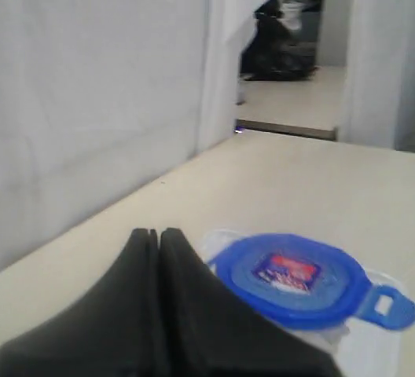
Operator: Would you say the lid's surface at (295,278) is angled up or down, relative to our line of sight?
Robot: Up
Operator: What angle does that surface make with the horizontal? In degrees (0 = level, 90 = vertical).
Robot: 2 degrees
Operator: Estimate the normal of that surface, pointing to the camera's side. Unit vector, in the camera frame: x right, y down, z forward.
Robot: (-0.03, -0.92, -0.40)
